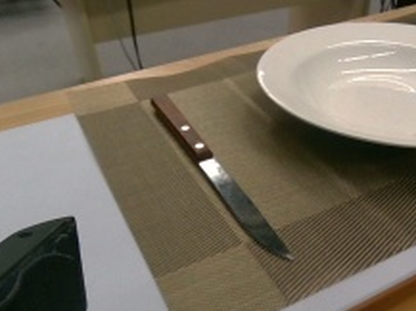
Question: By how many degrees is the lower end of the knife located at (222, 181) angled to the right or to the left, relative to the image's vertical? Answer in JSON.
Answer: {"direction": "right", "degrees": 38}

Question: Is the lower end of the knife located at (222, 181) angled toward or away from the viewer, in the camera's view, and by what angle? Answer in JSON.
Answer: {"direction": "toward", "degrees": 45}

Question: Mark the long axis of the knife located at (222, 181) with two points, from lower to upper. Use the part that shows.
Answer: (286, 262) and (155, 96)

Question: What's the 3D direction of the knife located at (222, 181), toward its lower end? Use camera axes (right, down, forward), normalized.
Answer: [0.44, 0.54, -0.72]

